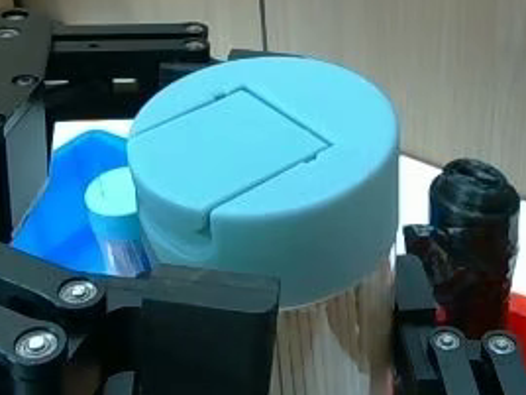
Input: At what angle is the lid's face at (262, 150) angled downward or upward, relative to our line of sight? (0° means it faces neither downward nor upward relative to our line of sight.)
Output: 53° up.
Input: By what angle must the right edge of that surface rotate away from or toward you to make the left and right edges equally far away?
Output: Turn it 6° away from me.
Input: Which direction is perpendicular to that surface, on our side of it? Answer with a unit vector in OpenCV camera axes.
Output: (-0.06, -0.76, -0.64)
